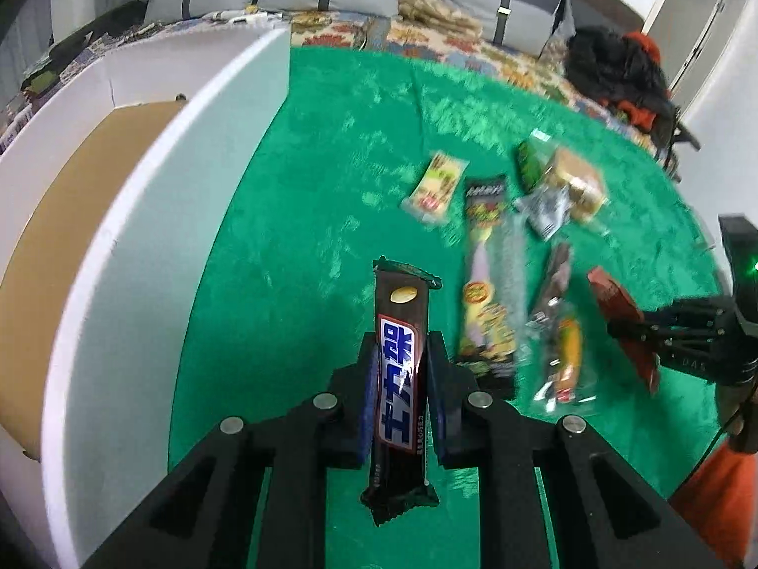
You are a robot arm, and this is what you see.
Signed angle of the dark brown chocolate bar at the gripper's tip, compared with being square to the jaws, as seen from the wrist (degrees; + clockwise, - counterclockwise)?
1
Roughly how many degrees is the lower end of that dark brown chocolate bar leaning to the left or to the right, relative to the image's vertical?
To the left by 1°.
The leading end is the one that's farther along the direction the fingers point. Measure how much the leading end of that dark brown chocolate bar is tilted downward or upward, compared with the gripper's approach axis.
Upward by 48°.
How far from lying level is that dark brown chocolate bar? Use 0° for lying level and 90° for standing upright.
6°.
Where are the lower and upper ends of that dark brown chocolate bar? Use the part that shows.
(x=397, y=526) and (x=402, y=258)
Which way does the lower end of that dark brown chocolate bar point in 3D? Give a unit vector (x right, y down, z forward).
(-0.05, 0.92, -0.38)
